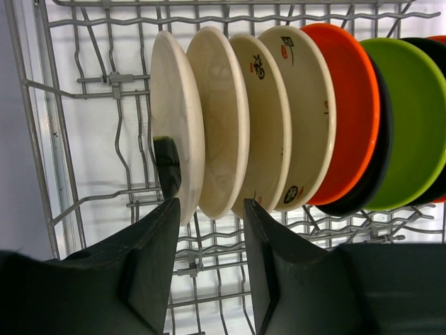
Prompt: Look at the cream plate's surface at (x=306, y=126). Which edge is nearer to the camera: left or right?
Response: The right edge.

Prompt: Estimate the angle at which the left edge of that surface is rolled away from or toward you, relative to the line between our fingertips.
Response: Away from me by 66°.

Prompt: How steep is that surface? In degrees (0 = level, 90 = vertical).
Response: 75°.

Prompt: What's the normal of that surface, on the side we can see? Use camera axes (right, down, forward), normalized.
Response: [-0.91, 0.07, -0.40]

